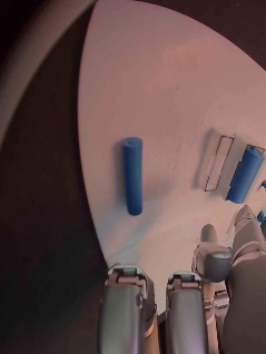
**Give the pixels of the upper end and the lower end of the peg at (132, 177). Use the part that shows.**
(132, 137) and (135, 216)

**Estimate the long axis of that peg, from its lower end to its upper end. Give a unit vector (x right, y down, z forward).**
(-0.07, -0.87, -0.49)

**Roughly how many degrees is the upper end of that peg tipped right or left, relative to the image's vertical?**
left by 2 deg

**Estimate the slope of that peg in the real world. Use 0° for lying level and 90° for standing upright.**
2 deg

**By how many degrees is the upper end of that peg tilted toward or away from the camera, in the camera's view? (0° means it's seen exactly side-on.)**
toward by 31 deg

